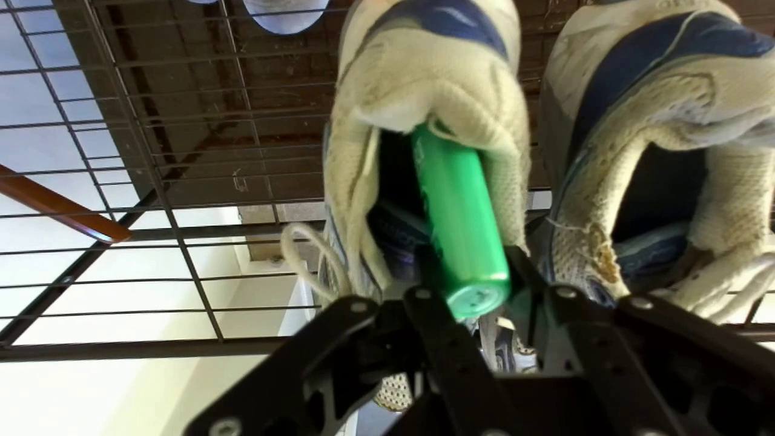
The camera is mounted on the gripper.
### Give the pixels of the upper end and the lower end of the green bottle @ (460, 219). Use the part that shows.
(433, 121) and (487, 318)

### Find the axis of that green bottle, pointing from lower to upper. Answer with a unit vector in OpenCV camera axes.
x=-0.16, y=-0.87, z=0.46

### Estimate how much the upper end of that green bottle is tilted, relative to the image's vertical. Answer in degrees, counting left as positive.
15

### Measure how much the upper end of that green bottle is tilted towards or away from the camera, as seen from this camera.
Away from the camera by 27 degrees

